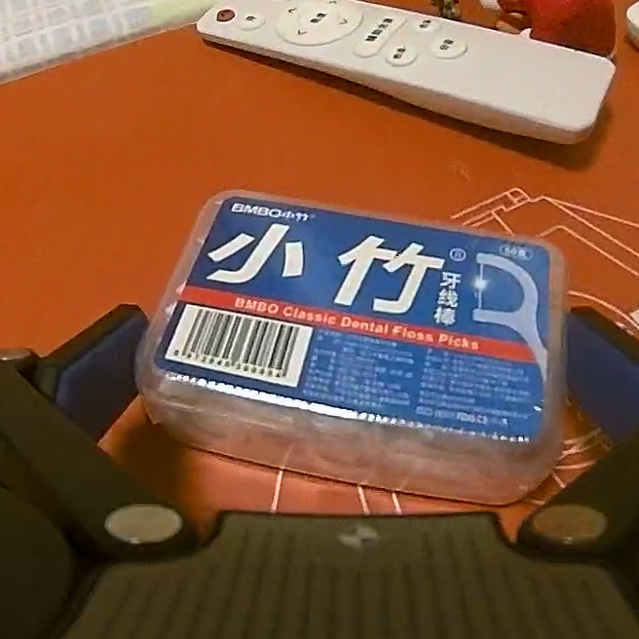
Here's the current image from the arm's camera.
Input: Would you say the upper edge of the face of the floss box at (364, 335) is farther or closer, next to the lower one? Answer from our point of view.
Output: farther
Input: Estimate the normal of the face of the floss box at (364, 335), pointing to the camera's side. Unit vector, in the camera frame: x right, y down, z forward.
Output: [-0.03, -0.55, -0.84]
